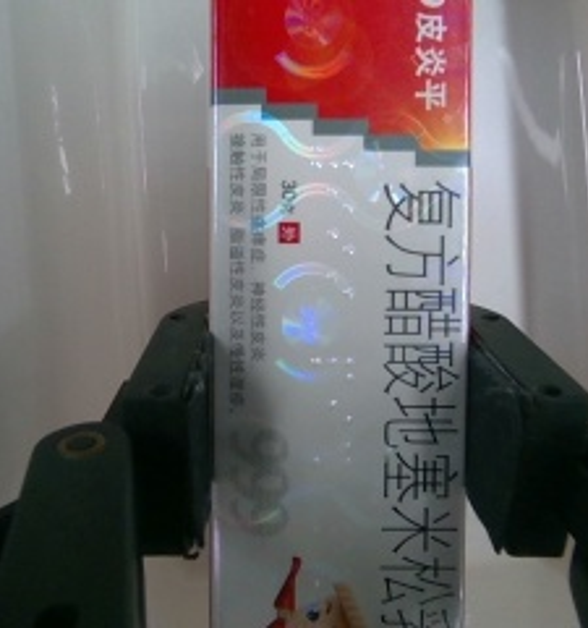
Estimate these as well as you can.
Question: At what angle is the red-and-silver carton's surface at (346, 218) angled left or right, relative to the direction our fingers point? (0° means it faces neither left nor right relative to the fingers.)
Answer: 1° left.

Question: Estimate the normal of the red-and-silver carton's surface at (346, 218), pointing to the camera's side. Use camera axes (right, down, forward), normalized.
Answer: x=0.01, y=0.03, z=-1.00

